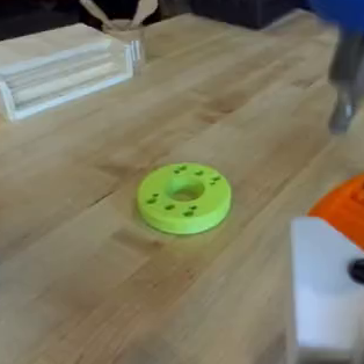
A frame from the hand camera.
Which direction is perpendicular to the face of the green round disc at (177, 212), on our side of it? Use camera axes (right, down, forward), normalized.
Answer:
[-0.07, -0.76, -0.64]
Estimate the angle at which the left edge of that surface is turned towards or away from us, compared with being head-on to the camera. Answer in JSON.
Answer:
{"direction": "away", "degrees": 7}
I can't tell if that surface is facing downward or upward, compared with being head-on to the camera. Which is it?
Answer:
up
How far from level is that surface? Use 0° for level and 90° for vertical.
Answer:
2°
